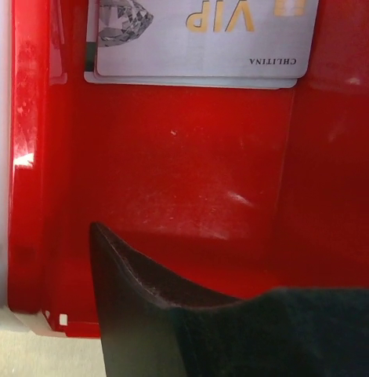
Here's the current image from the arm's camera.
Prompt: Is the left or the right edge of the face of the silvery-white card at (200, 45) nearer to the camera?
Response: the left edge

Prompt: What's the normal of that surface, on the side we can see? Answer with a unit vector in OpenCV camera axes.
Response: [0.22, 0.18, -0.96]

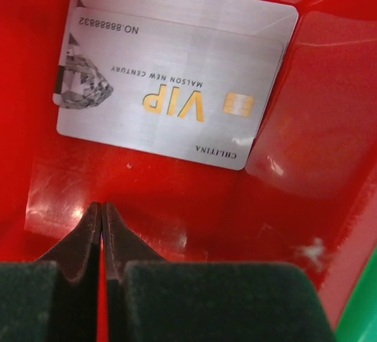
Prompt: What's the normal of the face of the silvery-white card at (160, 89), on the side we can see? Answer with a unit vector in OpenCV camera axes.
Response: [0.11, 0.29, -0.95]

